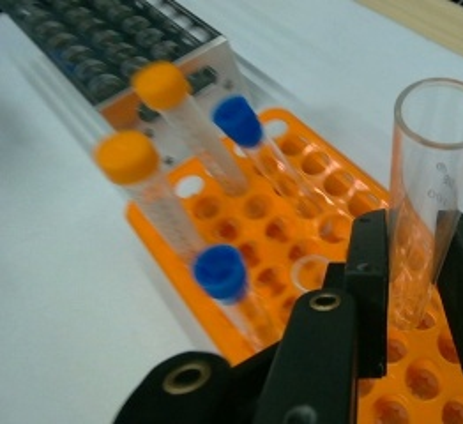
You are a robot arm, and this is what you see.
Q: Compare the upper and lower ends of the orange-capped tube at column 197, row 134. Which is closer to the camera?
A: upper
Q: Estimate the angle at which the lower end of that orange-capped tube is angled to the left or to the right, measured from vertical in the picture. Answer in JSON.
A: {"direction": "right", "degrees": 37}
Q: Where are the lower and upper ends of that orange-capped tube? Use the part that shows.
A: column 242, row 193 and column 146, row 66
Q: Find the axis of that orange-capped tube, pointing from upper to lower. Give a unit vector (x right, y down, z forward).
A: [0.41, 0.51, 0.76]
